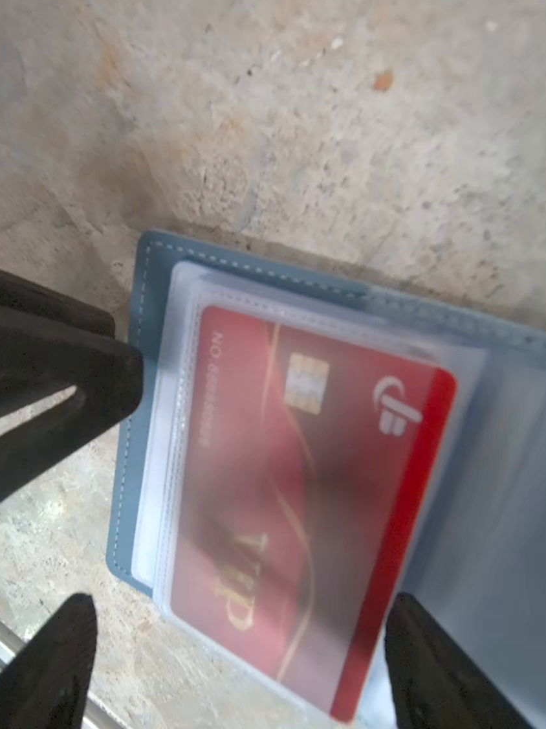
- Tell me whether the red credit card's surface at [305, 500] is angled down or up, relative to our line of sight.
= down
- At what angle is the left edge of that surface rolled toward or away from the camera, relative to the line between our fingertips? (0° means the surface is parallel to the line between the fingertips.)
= 27° away
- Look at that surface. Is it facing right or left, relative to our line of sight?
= left
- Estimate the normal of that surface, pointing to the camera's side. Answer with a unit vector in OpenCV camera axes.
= x=-0.37, y=0.19, z=-0.91
